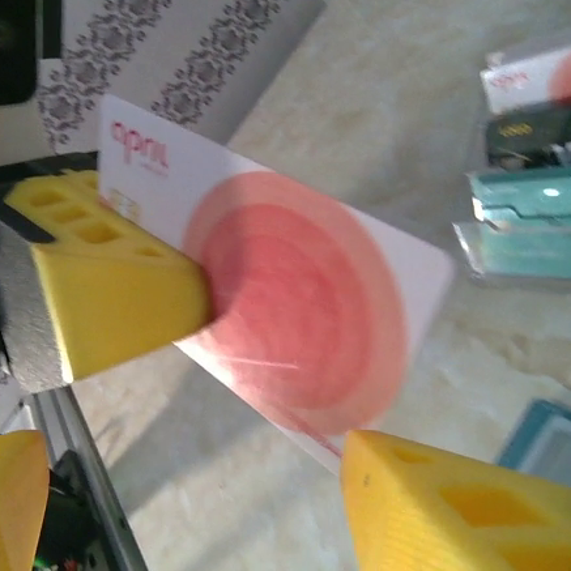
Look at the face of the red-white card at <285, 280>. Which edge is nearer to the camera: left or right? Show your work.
Normal (right, down, forward): (-0.58, 0.33, -0.75)
Result: The right edge
